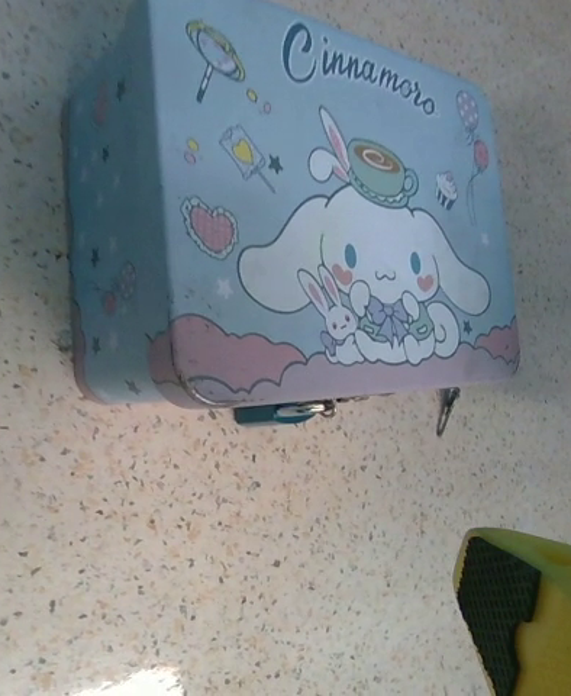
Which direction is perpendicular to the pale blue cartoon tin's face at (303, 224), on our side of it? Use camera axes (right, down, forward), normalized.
[0.68, -0.10, -0.73]
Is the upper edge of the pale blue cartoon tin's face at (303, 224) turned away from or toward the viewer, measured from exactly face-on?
Away
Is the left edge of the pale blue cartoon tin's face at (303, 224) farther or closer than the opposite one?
Closer
